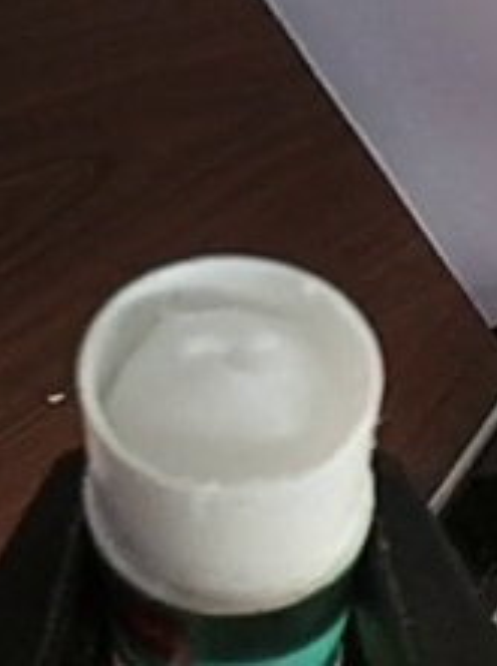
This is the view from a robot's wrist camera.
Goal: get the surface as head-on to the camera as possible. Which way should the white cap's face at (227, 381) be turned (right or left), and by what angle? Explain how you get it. Normal (right, down, forward): [-0.03, -0.54, -0.84]
Result: Turn it right by 3°
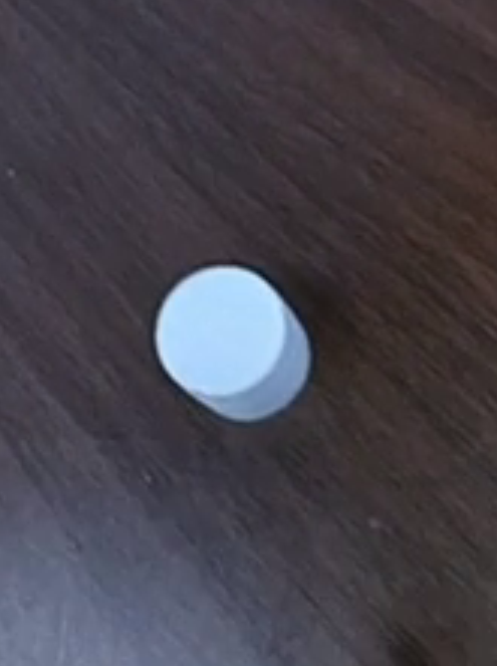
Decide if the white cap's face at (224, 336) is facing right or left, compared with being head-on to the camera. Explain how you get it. Normal (right, down, forward): [-0.21, -0.24, -0.95]
Result: Left
